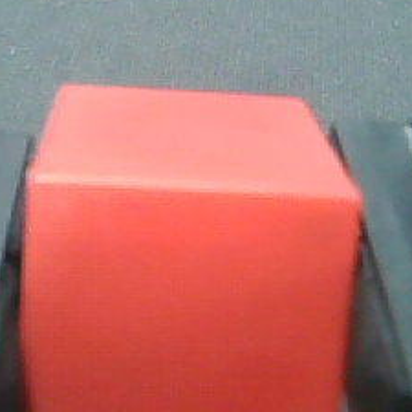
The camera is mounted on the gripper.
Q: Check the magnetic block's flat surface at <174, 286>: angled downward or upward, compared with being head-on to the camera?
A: down
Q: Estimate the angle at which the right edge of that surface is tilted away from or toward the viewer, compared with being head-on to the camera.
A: 0 degrees
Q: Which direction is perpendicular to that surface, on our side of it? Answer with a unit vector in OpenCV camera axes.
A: x=0.04, y=0.41, z=-0.91
